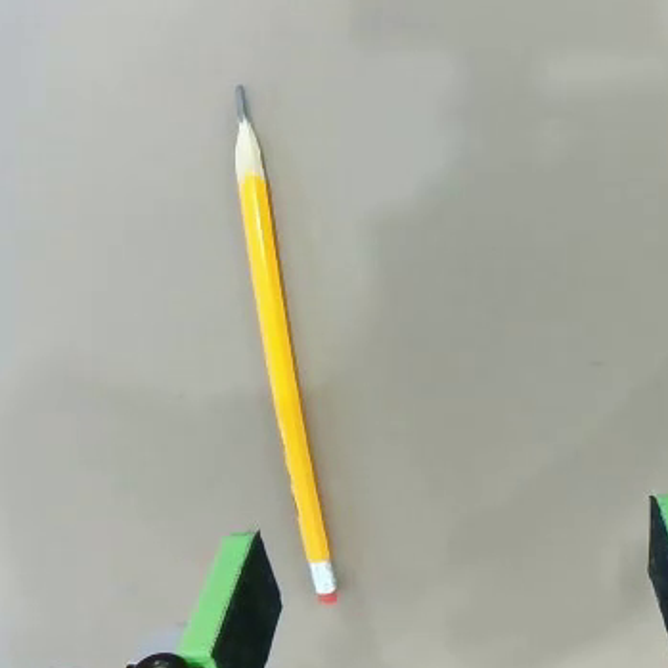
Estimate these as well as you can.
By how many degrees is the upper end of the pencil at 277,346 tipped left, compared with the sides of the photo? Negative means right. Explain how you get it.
Ends: upper 240,86; lower 329,602
Result: 10
